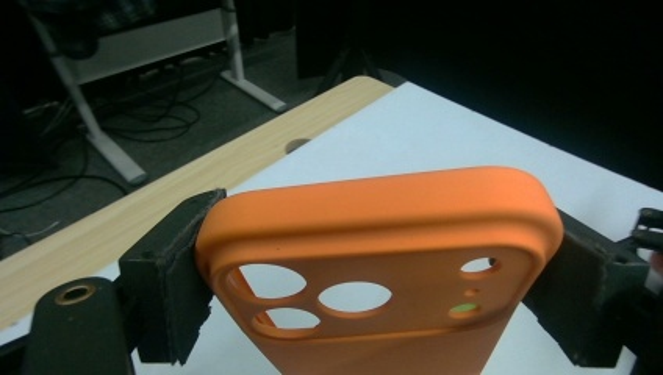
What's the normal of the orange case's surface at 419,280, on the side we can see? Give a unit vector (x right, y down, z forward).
(-0.02, 0.69, -0.73)
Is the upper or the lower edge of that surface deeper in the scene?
the lower edge
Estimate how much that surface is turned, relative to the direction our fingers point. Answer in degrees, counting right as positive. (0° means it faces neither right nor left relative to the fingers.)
-1
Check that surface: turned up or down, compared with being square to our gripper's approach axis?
down
